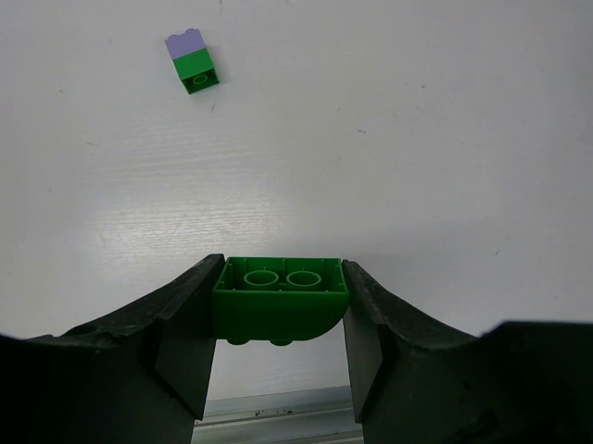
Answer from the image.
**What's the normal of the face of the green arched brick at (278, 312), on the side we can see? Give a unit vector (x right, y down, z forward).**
[-0.03, 0.38, -0.92]

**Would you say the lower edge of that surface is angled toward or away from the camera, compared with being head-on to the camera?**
away

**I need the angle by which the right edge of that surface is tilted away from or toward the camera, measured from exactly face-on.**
toward by 5 deg

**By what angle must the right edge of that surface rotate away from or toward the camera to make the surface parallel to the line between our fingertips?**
turn it away from the camera by 1 deg

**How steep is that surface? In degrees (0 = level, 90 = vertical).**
26 deg

